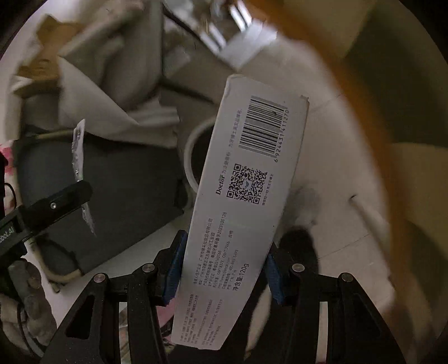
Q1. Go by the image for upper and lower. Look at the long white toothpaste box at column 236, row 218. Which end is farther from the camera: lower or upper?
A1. The lower end.

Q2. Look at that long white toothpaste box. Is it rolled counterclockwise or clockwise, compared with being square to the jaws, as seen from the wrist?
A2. Clockwise.

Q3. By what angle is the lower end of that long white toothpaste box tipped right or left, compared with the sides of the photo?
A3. Left by 16°.

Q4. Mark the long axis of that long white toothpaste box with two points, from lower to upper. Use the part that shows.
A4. column 193, row 350 and column 270, row 81

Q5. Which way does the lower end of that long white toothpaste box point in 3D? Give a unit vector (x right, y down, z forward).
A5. x=-0.24, y=0.97, z=0.10

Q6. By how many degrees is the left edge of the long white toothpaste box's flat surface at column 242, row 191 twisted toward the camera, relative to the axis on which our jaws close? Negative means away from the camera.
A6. 0

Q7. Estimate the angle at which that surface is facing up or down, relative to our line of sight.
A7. Down by 10°.

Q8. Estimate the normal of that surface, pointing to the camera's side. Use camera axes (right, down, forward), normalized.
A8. x=0.01, y=0.12, z=-0.99

